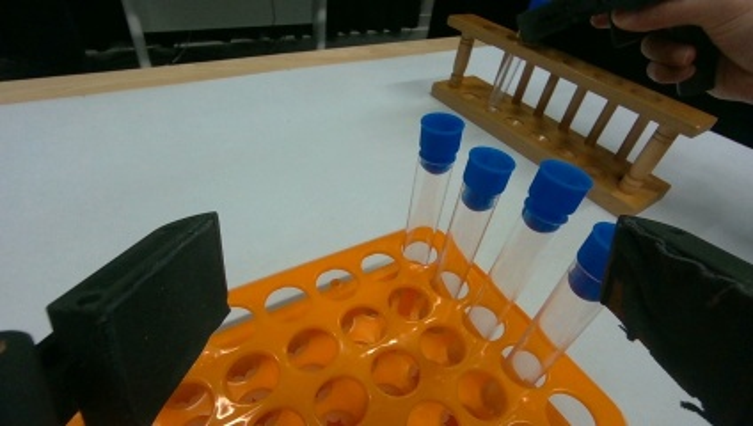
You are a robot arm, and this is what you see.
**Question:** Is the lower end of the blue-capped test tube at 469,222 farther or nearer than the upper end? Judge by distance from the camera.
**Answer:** farther

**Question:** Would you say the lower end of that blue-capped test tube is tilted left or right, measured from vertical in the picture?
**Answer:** left

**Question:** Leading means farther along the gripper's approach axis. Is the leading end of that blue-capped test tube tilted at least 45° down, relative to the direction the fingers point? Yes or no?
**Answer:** yes

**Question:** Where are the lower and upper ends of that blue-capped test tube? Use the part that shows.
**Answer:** 443,293 and 496,149

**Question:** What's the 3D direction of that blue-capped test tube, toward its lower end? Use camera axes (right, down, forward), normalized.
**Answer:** (-0.11, 0.74, 0.66)

